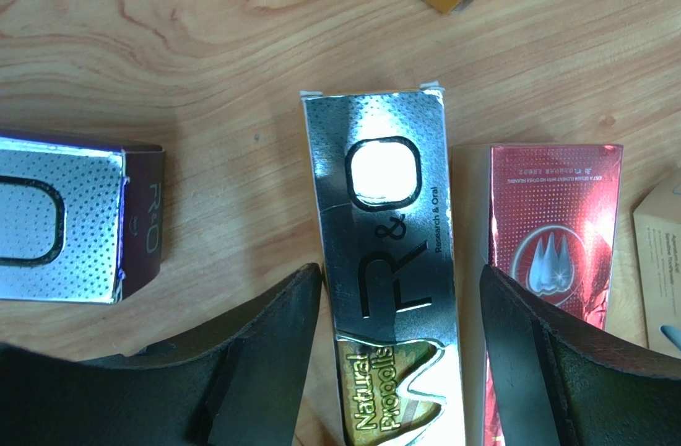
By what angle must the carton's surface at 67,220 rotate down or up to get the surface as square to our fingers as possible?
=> Turn it 41° down
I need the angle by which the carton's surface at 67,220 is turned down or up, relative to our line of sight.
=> 9° down
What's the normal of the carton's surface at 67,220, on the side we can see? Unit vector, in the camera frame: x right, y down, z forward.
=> [0.11, 0.15, -0.98]
